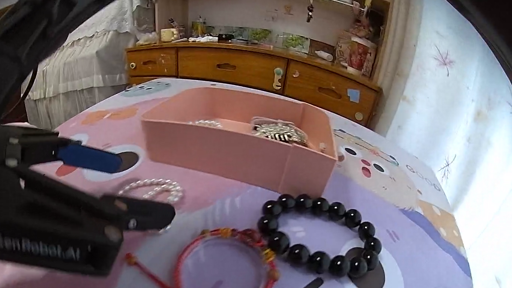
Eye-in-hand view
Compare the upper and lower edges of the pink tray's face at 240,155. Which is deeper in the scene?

The lower edge.

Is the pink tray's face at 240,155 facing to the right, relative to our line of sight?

No.

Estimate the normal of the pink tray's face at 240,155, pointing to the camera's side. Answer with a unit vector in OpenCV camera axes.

[-0.24, 0.43, -0.87]

